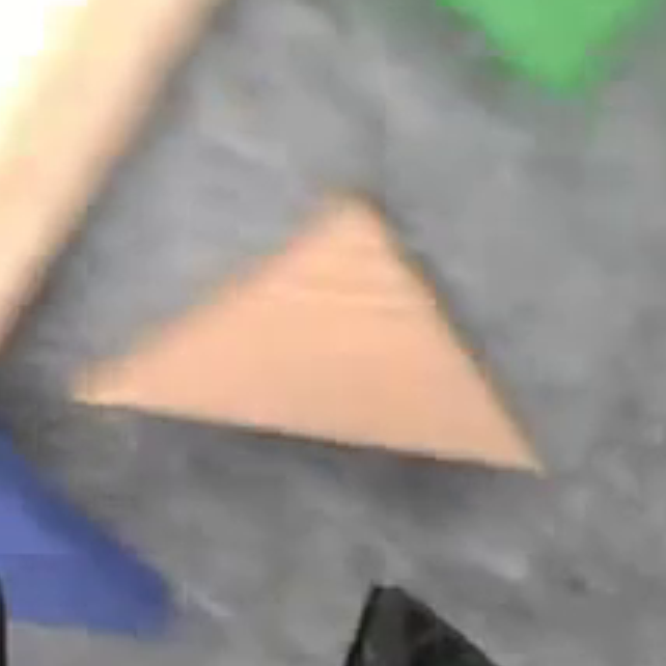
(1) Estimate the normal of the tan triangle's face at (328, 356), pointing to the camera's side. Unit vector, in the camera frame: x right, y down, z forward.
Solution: [0.22, 0.21, -0.95]
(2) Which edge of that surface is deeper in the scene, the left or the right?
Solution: the right edge
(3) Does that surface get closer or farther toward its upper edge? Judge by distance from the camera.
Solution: closer
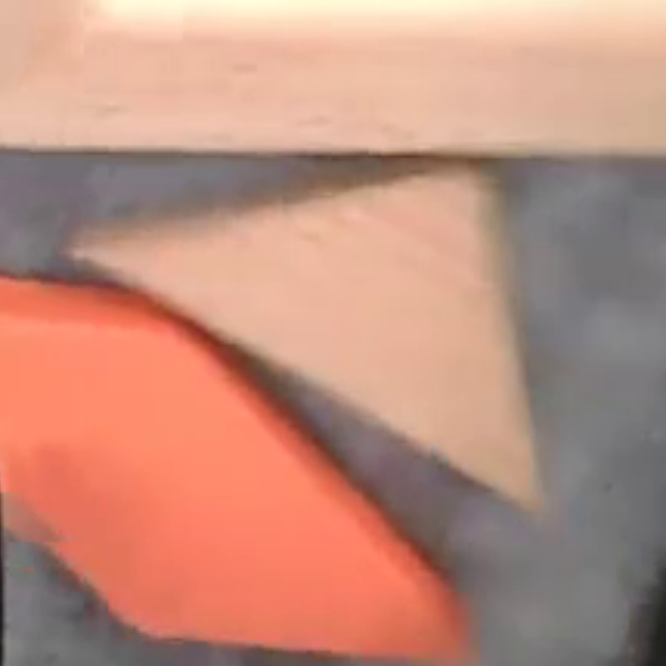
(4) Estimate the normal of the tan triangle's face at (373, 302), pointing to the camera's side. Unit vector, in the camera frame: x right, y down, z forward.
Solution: [0.16, 0.51, -0.85]
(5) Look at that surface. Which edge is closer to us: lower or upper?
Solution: the upper edge
